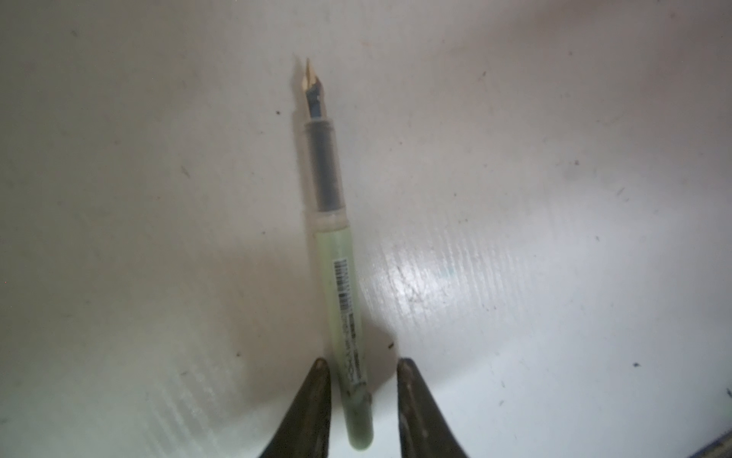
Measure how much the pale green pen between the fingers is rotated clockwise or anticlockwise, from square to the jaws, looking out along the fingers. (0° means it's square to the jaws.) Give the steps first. Ends: upper <309, 59>; lower <363, 449>
Axis, lower to upper (right, down, forward): (-0.12, -0.98, -0.15)
Fingers: (-0.01, -0.45, 0.89)
Result: Anticlockwise by 7°
